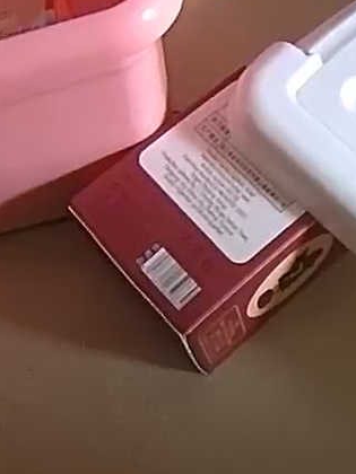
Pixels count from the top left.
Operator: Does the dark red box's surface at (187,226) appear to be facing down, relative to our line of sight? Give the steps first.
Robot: Normal (right, down, forward): (-0.18, -0.40, -0.90)
Result: no
